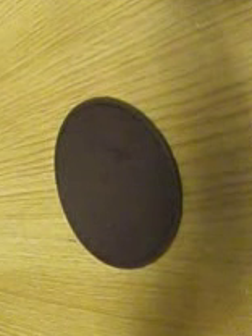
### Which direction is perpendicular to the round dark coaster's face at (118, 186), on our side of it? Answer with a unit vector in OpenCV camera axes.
[-0.62, 0.20, -0.76]

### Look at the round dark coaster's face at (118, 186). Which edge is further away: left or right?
Left

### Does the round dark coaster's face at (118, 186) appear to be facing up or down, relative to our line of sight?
Down

